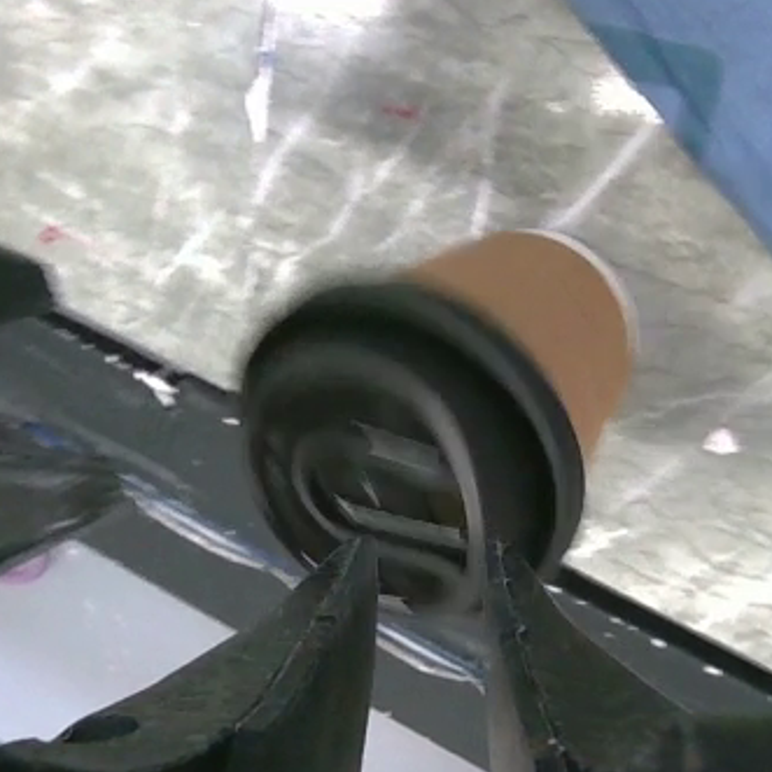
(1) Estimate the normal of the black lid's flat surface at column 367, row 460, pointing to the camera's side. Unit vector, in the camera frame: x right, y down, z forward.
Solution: x=-0.54, y=0.41, z=-0.74
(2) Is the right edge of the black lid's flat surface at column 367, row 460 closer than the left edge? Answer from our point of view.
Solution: yes
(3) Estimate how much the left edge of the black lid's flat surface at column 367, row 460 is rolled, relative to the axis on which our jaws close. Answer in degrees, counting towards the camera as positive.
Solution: -28
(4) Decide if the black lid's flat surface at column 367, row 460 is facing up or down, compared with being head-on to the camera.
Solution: down
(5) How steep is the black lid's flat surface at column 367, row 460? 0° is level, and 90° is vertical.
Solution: 3 degrees
